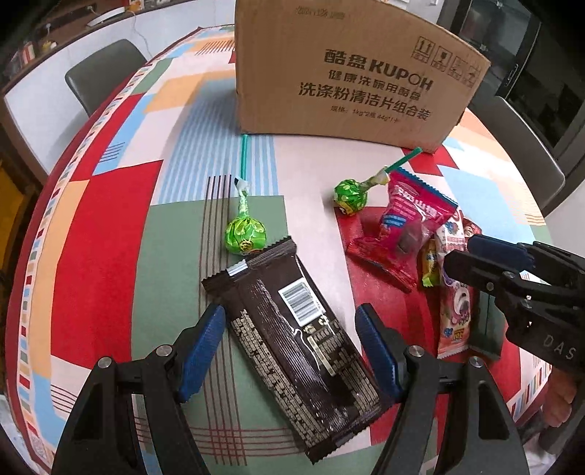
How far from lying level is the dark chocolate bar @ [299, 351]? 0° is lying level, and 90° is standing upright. 2°
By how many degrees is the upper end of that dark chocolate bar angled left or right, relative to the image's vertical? 30° left
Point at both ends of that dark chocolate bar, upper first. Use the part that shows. [248, 255] and [355, 442]
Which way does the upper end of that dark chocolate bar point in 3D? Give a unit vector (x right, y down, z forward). x=-0.48, y=-0.78, z=0.40
